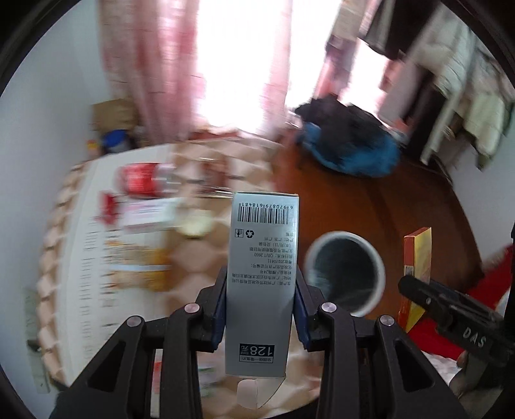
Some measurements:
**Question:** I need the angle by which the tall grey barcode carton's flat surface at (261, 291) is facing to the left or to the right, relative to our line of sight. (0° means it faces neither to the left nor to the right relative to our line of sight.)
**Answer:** left by 1 deg

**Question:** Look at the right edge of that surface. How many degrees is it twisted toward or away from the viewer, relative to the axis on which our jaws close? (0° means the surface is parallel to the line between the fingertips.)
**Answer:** toward by 2 deg

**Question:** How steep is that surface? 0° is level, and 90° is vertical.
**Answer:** 23 deg

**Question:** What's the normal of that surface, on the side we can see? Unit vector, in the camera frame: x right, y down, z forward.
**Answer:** [-0.03, -0.16, -0.99]

